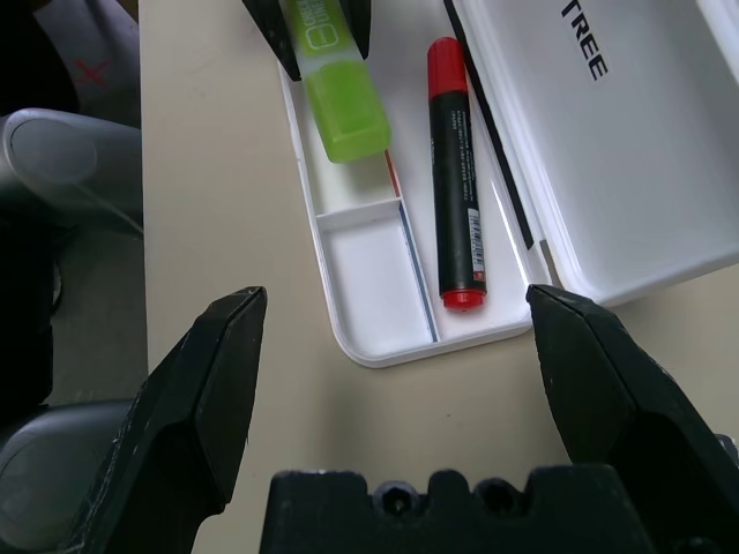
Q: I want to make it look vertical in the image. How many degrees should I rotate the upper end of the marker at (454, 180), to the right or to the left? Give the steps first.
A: Ends: upper (444, 37); lower (463, 310)
Result: Turn it 4° to the right
